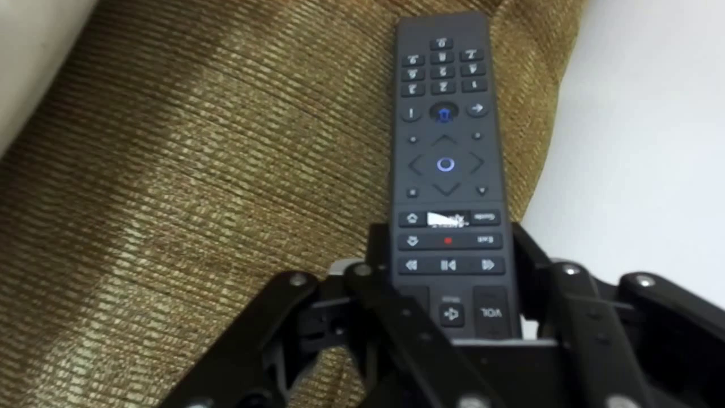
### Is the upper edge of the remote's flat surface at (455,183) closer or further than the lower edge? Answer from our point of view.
Further

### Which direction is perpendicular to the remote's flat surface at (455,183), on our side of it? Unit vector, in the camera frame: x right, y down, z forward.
x=-0.19, y=-0.44, z=-0.88

